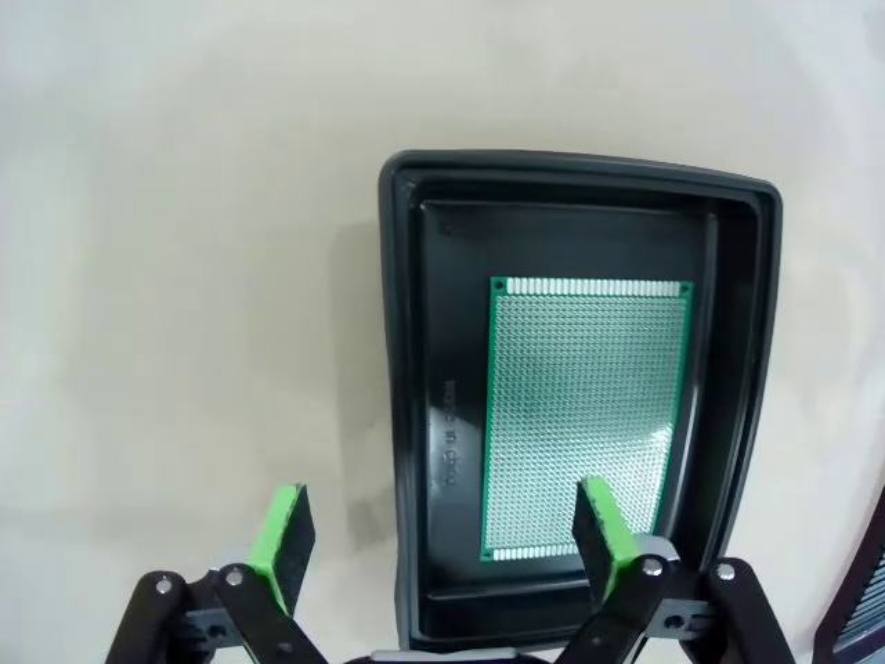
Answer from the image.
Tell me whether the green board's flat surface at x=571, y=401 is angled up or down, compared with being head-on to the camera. Down
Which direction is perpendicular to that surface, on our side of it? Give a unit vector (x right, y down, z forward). (0.06, 0.23, -0.97)
